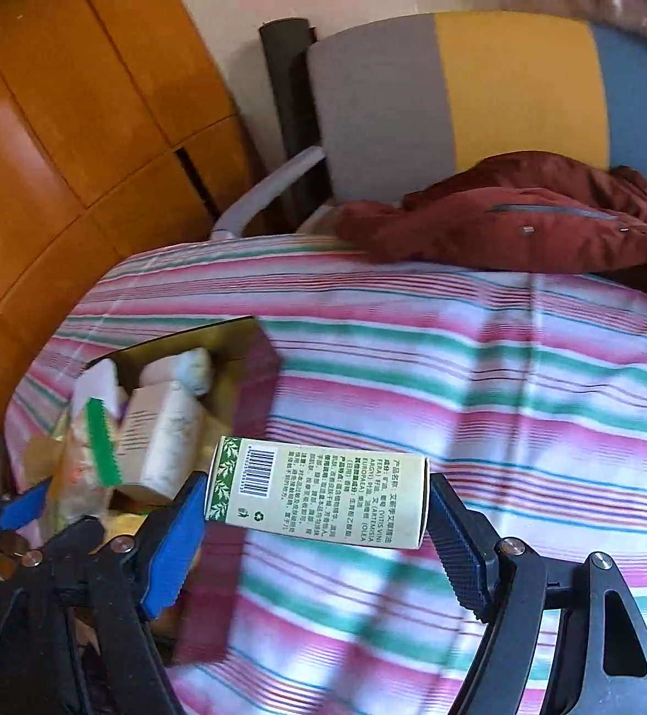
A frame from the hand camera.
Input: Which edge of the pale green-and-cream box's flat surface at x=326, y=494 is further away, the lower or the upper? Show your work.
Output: Normal (right, down, forward): (-0.13, -0.60, -0.79)
Result: Upper
